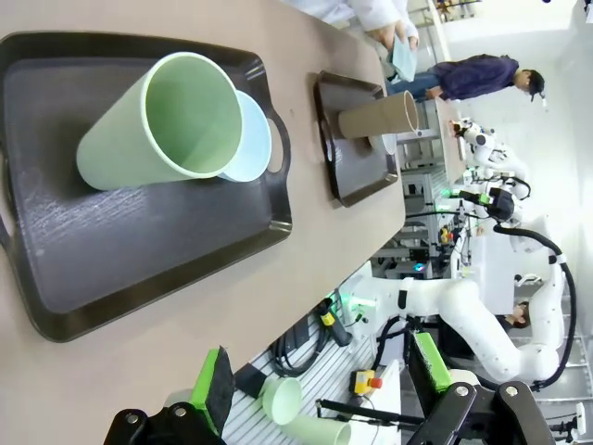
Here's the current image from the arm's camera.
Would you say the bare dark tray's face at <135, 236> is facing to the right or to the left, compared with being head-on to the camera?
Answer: to the right
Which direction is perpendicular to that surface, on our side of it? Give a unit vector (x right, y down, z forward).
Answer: x=0.82, y=-0.04, z=-0.57
